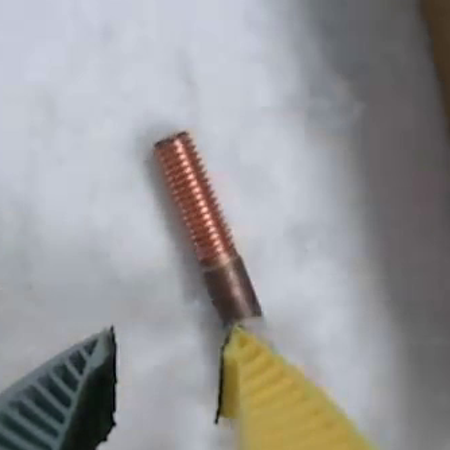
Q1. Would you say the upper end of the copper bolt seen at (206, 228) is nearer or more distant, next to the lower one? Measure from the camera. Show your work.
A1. Ends: upper (170, 136); lower (243, 321)
Axis, lower to upper (right, down, forward): x=-0.35, y=-0.92, z=-0.17
Result: nearer

